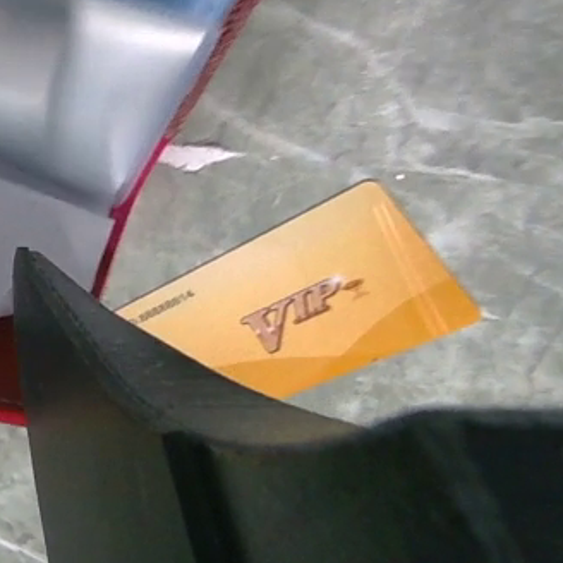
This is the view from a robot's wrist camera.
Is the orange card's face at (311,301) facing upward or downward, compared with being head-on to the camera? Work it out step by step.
Normal (right, down, forward): x=0.12, y=0.62, z=-0.78
Result: down
